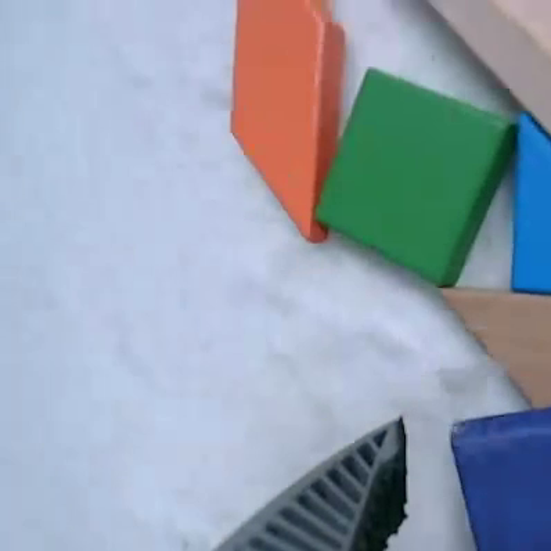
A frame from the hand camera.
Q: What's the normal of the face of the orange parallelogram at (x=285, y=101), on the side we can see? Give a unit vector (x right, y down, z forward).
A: (-0.70, 0.08, -0.71)
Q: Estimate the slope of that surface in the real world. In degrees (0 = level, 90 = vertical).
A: 9 degrees
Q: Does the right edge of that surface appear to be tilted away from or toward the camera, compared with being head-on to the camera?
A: toward the camera
